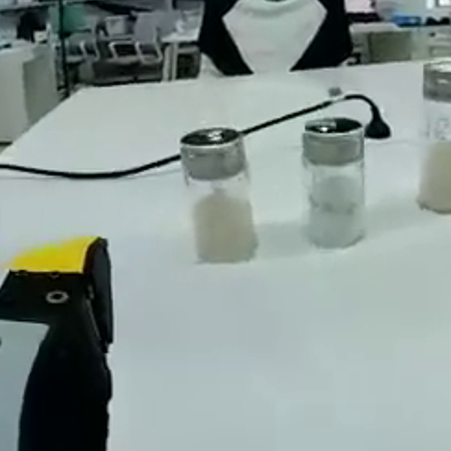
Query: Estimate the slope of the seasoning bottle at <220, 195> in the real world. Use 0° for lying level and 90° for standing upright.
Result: 89°
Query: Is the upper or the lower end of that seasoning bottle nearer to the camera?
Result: upper
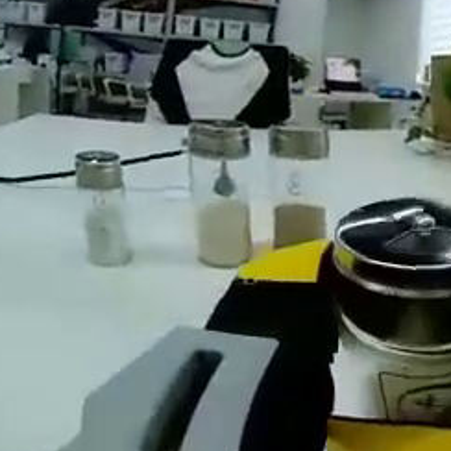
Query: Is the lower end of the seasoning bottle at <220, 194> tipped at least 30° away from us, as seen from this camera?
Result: nope
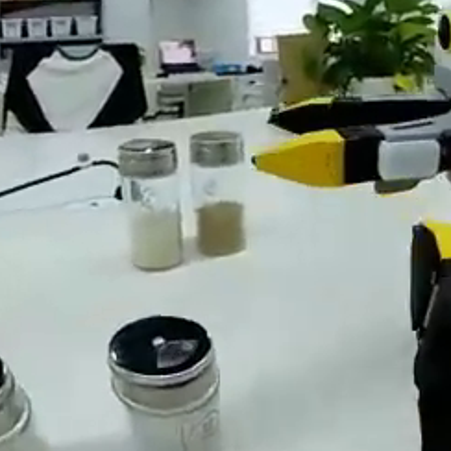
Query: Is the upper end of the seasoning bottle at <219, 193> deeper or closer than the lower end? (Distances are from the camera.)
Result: closer
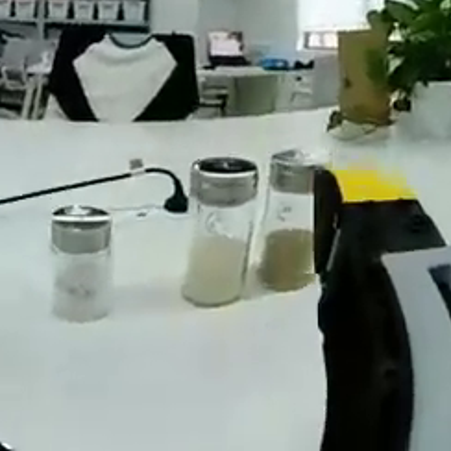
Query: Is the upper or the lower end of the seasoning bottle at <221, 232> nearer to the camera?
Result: upper
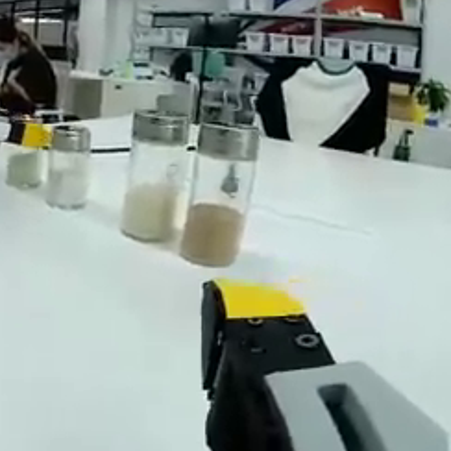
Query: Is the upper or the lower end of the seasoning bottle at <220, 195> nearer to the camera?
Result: upper
